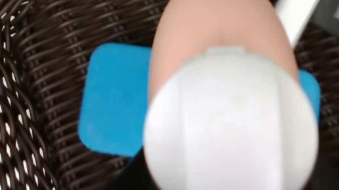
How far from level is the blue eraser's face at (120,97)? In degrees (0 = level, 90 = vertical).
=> 7 deg
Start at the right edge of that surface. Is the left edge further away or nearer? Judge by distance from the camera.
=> Further away
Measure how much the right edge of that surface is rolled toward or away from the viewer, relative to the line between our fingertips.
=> Toward by 2 deg
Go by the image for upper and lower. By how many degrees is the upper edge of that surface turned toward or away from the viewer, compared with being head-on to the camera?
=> 0 deg
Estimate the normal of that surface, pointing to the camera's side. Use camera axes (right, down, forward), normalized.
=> [-0.14, 0.01, -0.99]
